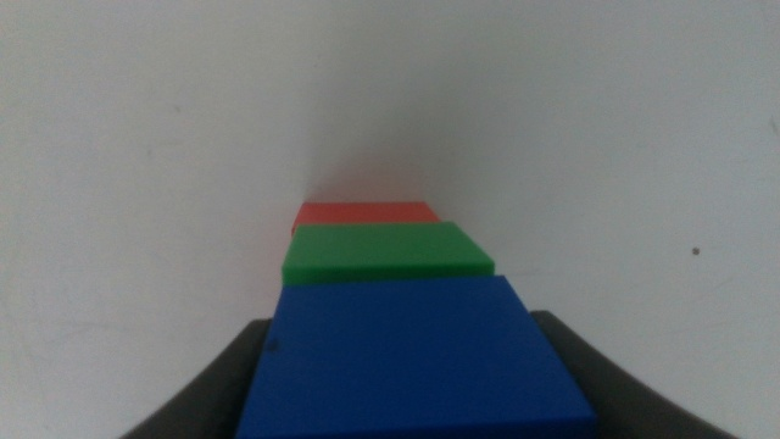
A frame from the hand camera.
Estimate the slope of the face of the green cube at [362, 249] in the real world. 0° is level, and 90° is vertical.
87 deg
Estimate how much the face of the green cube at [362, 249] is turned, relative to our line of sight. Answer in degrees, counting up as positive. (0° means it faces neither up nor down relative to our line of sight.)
74
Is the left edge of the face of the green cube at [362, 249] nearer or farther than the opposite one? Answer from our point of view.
nearer
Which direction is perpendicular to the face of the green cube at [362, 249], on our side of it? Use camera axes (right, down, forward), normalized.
x=0.09, y=-0.97, z=-0.22
